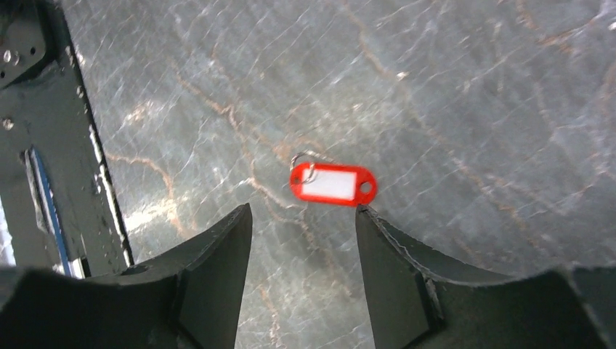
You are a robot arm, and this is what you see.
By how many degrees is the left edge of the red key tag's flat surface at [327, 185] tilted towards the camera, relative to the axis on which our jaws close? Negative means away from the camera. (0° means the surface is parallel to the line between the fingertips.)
-19
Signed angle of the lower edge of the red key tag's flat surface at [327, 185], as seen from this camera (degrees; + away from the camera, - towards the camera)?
-2
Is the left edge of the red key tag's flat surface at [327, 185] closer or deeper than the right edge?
deeper
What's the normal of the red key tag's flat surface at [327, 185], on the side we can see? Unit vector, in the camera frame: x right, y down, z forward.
x=-0.32, y=-0.07, z=-0.94
